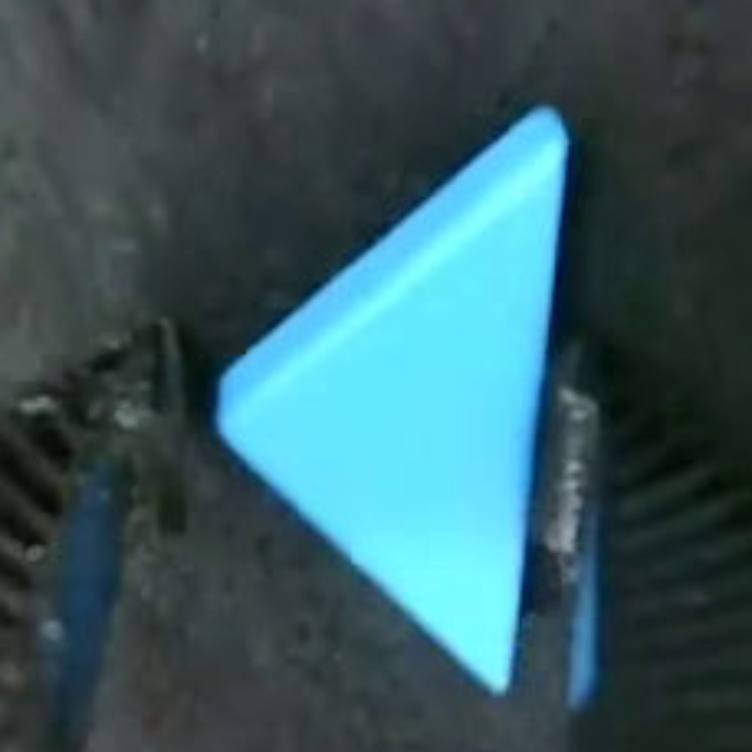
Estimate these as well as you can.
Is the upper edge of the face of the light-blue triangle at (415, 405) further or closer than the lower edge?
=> closer
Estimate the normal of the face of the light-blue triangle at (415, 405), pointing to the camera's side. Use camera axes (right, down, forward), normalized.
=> [-0.01, 0.43, -0.90]
